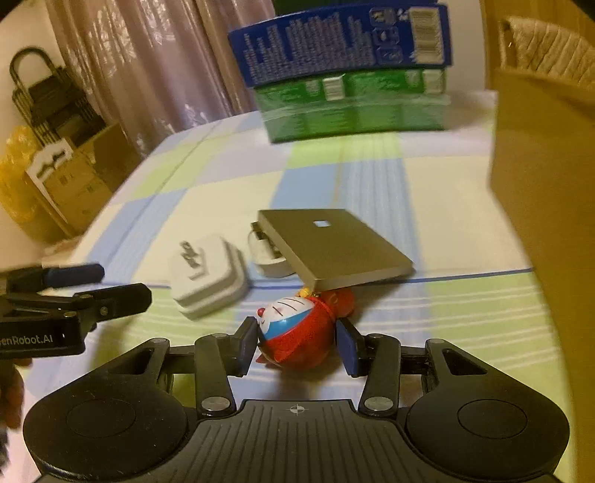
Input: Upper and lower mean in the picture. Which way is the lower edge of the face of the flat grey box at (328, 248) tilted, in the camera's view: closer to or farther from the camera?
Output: closer
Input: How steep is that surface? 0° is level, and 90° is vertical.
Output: 30°
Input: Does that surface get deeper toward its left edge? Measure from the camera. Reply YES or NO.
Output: NO
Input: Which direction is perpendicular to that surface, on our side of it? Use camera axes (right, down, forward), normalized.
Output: (0.18, -0.87, -0.46)
